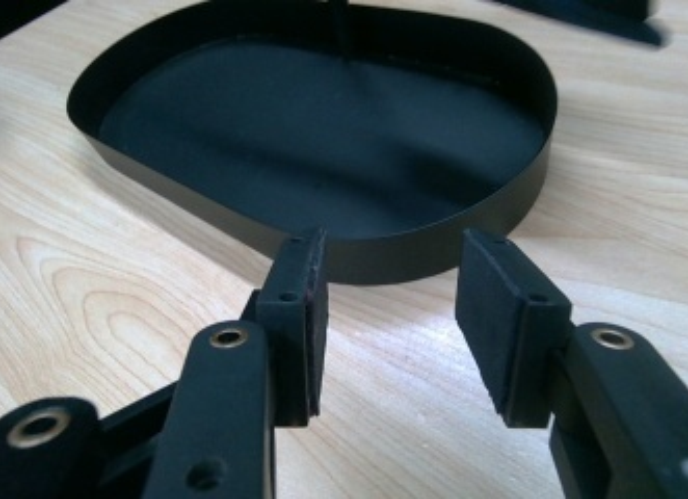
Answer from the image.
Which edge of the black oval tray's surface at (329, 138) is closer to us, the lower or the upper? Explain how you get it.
Normal (right, down, forward): [-0.23, -0.60, -0.77]
Result: Lower
